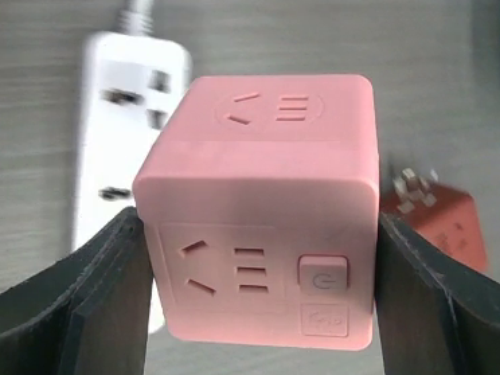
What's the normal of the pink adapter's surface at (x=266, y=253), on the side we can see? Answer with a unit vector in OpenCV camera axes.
[-0.16, 0.54, -0.83]

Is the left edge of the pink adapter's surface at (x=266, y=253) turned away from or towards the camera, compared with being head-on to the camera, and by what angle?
10° away from the camera

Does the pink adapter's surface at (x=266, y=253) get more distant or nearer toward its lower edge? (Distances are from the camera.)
more distant

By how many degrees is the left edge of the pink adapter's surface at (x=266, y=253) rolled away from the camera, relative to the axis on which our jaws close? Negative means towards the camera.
8

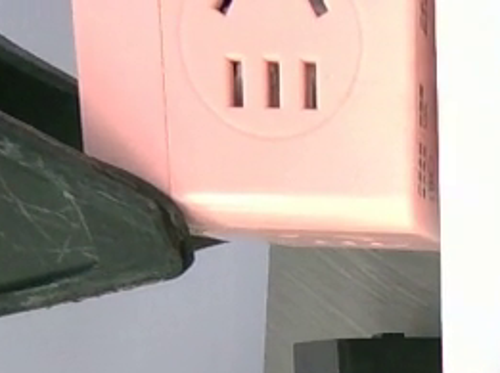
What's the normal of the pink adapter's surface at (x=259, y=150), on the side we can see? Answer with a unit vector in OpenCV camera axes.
[-0.44, -0.09, -0.90]

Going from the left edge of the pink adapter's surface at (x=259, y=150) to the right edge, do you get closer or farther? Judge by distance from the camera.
closer

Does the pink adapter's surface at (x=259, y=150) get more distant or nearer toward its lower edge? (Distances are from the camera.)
nearer

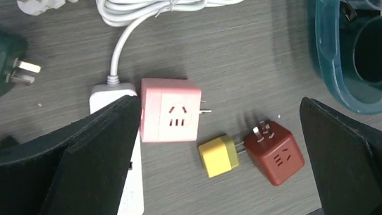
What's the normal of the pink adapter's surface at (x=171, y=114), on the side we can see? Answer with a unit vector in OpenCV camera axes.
[0.24, 0.29, -0.93]

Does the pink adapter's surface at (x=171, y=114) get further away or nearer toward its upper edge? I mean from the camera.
nearer

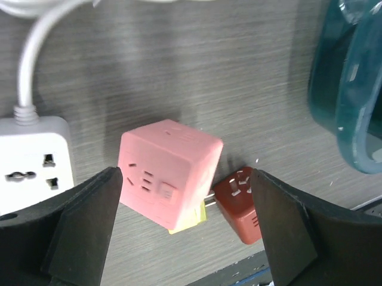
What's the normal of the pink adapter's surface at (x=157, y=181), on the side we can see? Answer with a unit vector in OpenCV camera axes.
[-0.37, 0.24, -0.90]

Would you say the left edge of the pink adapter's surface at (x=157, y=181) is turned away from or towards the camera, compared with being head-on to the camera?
away from the camera

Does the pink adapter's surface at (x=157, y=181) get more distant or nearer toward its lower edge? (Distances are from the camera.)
more distant

